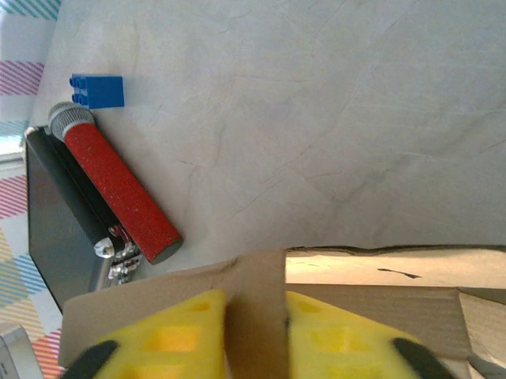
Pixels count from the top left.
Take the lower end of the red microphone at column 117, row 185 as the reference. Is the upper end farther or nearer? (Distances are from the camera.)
Farther
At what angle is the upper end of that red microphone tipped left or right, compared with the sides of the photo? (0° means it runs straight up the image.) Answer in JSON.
{"direction": "left", "degrees": 36}
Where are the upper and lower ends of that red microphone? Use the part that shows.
column 57, row 104 and column 169, row 256
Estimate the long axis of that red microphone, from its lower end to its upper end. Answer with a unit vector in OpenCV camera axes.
x=-0.64, y=-0.72, z=0.26
